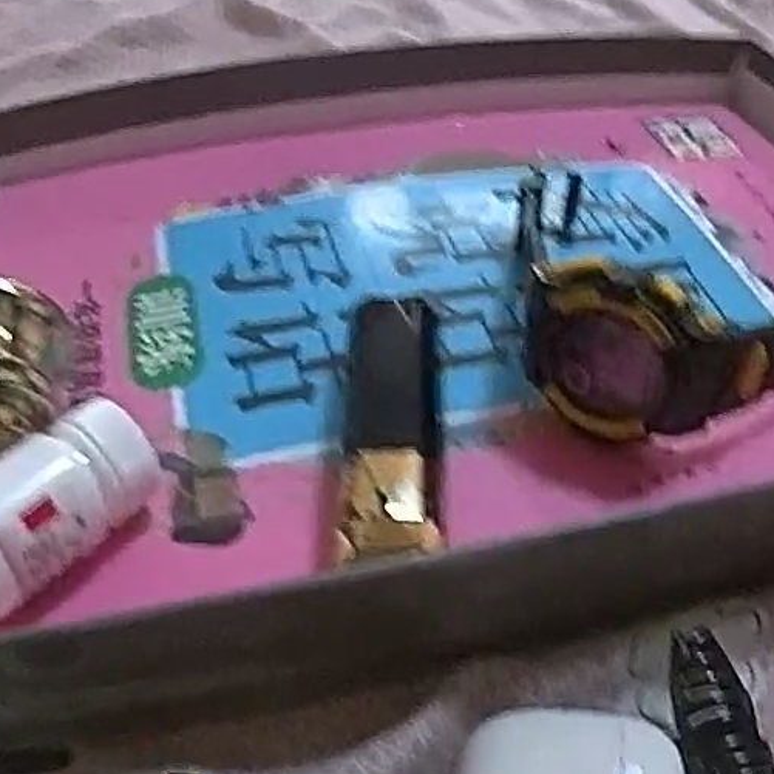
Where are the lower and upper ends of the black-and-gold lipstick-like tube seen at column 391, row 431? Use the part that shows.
column 387, row 565 and column 397, row 297
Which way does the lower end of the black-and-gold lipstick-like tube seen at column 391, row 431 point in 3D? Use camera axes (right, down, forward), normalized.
[-0.03, 0.68, -0.73]
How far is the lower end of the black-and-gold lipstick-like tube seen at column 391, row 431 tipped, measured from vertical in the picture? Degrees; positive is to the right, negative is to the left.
-2
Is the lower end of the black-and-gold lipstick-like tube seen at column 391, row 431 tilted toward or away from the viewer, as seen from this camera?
Toward.
